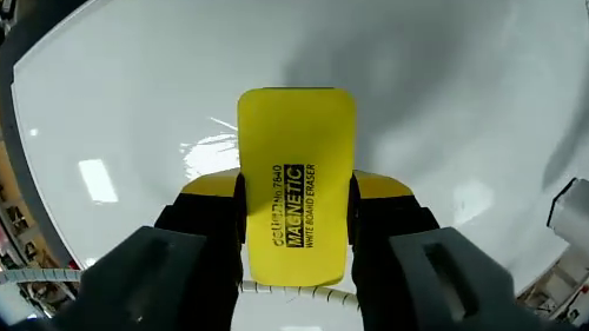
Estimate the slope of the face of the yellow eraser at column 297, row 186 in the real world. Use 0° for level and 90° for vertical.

6 degrees

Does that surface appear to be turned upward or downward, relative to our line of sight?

down

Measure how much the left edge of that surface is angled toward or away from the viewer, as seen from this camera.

1 degree away

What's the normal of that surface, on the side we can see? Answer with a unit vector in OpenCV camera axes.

x=-0.03, y=0.27, z=-0.96

